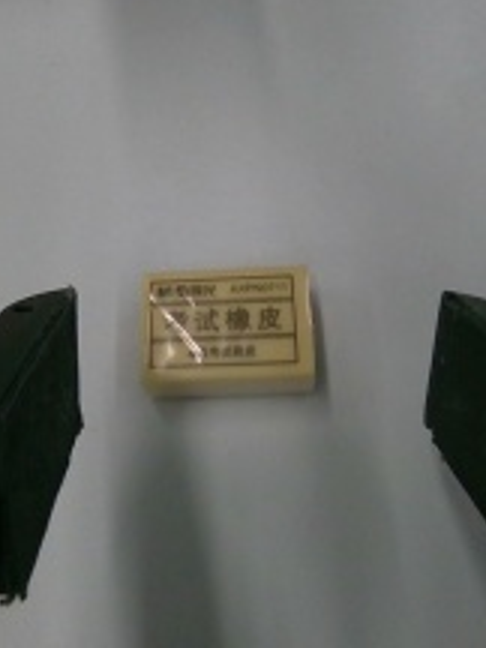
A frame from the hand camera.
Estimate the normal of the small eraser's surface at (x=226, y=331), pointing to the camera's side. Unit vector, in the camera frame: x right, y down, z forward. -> [-0.02, -0.34, -0.94]
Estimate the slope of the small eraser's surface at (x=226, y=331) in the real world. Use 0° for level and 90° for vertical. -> 0 degrees
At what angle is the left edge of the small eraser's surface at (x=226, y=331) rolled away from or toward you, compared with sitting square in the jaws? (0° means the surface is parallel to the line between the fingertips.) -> 6 degrees away from me
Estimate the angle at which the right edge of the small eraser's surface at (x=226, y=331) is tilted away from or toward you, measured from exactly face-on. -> 3 degrees toward me
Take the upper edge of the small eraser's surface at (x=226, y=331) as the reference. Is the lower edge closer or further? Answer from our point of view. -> closer
